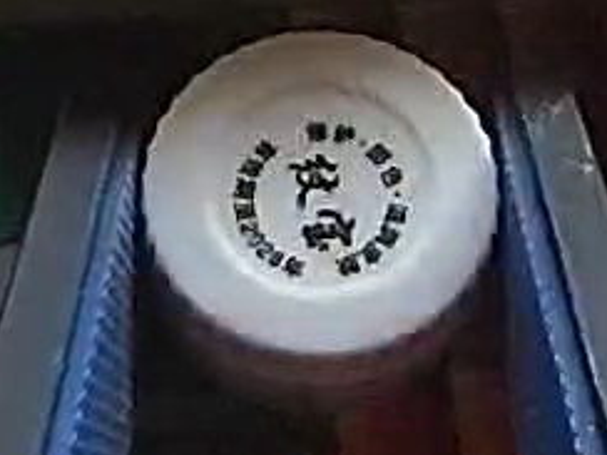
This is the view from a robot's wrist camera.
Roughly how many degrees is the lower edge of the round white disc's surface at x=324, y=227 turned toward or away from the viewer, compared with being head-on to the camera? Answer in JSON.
{"direction": "toward", "degrees": 19}

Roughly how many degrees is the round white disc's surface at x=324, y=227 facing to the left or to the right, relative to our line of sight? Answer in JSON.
{"direction": "left", "degrees": 1}

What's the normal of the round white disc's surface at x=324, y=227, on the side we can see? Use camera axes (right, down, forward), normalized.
x=-0.03, y=-0.33, z=-0.94

